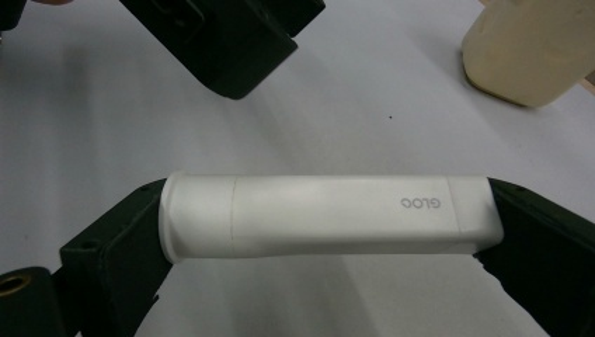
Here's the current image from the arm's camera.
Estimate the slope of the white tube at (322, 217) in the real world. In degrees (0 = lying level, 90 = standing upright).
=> 14°
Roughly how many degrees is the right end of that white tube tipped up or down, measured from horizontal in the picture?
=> 1° up
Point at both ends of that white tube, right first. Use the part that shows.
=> (499, 213) and (160, 219)
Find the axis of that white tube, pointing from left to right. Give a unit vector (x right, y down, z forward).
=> (1.00, -0.01, 0.01)
